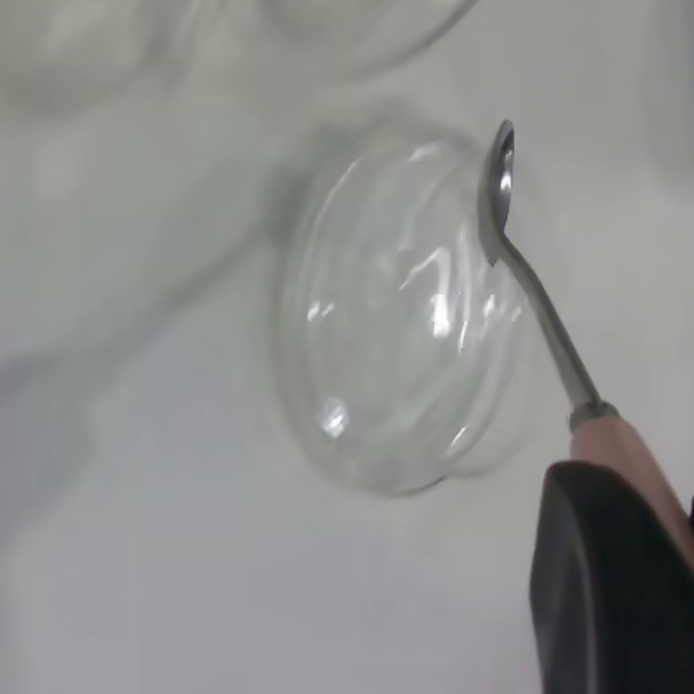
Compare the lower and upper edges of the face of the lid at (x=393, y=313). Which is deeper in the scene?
Lower.

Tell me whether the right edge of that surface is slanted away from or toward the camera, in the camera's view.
Away.

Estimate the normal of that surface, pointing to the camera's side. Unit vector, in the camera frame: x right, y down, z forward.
[0.77, 0.11, -0.63]

